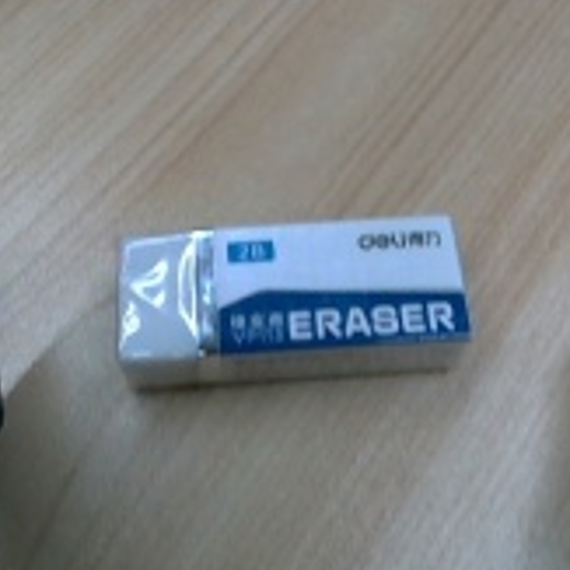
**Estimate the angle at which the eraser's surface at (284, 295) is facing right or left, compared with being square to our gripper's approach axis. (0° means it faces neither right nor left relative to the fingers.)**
0 deg

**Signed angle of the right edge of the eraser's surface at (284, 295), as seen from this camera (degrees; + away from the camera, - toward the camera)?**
1

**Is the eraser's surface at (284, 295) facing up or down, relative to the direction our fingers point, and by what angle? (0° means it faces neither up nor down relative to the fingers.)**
Up by 40 deg

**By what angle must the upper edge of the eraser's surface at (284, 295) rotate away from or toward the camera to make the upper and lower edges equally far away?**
Turn it toward the camera by 24 deg

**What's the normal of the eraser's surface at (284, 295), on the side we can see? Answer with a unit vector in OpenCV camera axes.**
(0.01, -0.41, -0.91)

